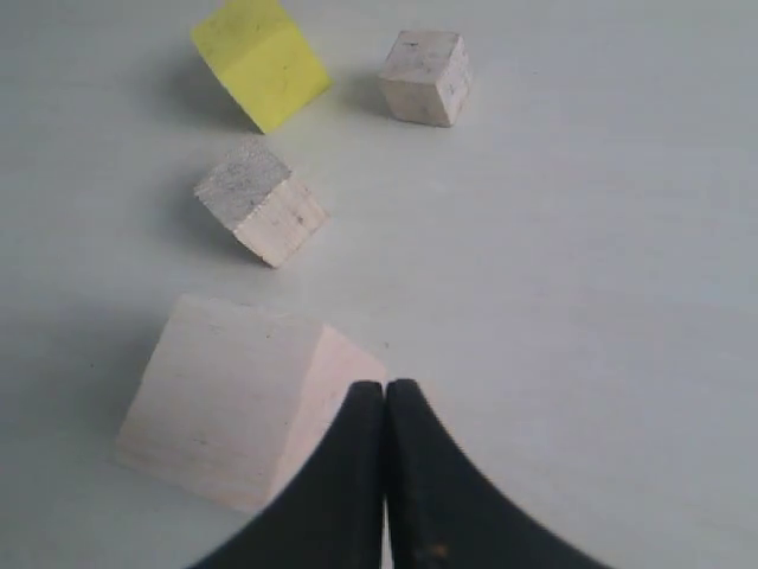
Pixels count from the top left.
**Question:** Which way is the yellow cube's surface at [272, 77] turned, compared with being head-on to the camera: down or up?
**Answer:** down

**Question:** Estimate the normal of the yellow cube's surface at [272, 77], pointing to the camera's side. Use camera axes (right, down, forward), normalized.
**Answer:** [0.50, 0.69, -0.52]

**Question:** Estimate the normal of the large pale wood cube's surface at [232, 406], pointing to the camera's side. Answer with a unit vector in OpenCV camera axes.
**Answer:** [-0.32, -0.35, -0.88]

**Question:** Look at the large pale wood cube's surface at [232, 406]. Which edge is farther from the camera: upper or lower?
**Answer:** the upper edge

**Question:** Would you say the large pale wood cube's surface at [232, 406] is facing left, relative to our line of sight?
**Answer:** yes

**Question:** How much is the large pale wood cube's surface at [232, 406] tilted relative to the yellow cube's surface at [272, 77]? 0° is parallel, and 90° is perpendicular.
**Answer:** 87 degrees

